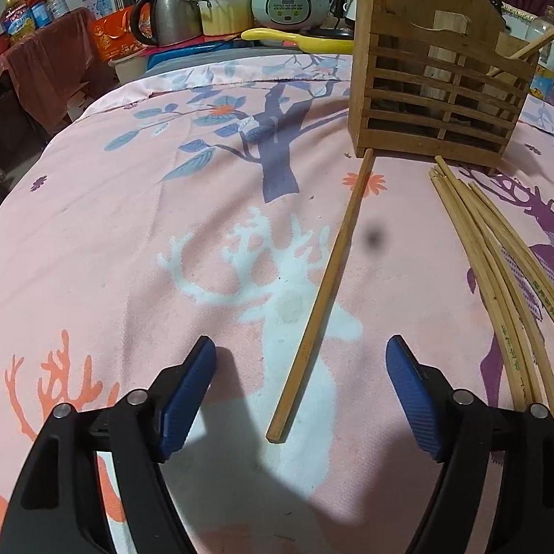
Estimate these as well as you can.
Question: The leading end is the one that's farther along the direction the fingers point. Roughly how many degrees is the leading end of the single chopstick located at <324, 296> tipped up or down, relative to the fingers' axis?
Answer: up by 40 deg

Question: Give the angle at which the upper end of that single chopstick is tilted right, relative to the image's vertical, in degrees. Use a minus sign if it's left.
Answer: 19

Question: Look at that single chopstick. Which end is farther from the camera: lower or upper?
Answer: upper

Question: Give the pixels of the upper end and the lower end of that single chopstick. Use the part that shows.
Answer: <371, 148> and <271, 442>

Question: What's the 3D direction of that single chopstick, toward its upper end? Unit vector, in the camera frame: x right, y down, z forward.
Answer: (0.37, -0.79, 0.49)

